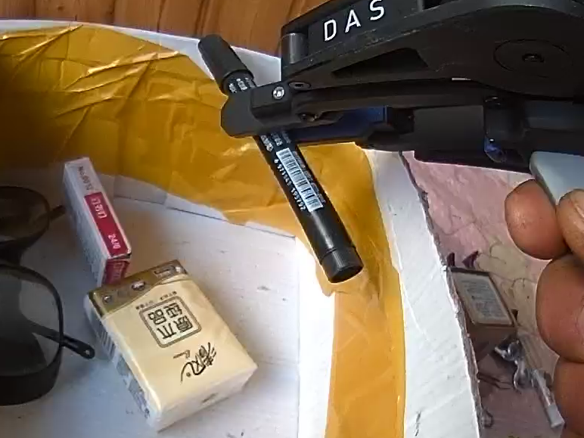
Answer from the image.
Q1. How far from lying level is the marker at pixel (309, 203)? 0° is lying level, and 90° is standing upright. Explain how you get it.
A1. Ends: lower (348, 280); upper (267, 129)
Axis, upper to lower (right, down, forward): (0.40, 0.81, -0.43)
Up: (0.35, -0.70, -0.62)
Result: 9°

